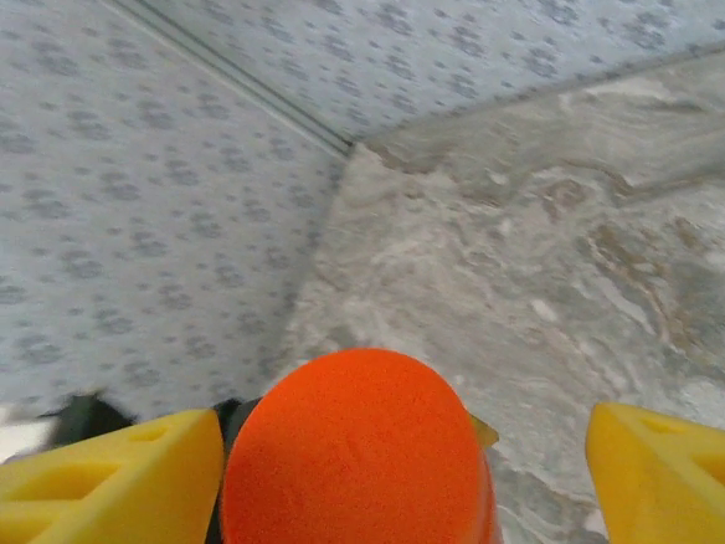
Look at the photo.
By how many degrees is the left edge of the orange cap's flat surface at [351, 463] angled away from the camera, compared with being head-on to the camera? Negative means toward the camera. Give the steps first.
Normal (right, down, forward): [-0.19, -0.58, -0.79]
Result: 13

